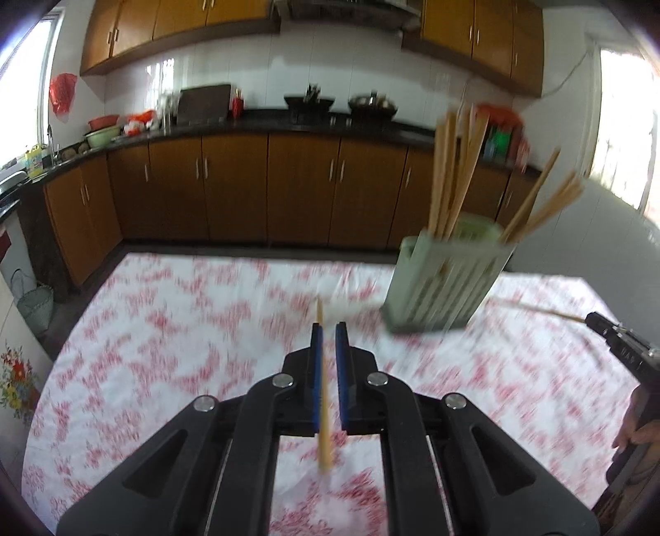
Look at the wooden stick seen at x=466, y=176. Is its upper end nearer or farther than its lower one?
nearer
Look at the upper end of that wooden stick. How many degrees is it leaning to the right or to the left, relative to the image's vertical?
right by 17 degrees
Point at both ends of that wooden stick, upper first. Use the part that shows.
x=483, y=113 and x=445, y=237
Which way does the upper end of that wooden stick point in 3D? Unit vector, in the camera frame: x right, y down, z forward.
(-0.15, -0.46, -0.87)
